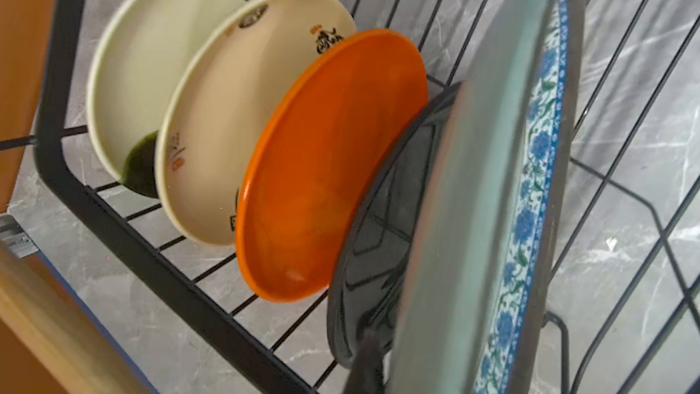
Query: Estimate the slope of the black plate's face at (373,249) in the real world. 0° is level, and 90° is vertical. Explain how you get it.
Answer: Normal (right, down, forward): x=0.71, y=0.45, z=-0.54
Up: x=-0.49, y=0.30, z=-0.82
Result: 77 degrees
